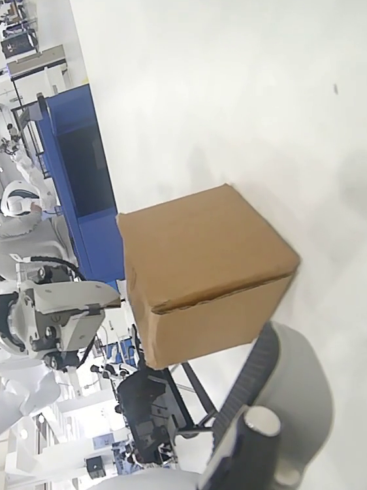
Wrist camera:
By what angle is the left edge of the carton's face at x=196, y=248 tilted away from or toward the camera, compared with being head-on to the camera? 3° toward.
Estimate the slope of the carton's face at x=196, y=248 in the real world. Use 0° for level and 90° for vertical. 89°.
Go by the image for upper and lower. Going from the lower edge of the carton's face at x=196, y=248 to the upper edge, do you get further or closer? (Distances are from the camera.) Further.
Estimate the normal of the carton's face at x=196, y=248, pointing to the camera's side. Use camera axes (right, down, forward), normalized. (0.01, -0.73, -0.69)
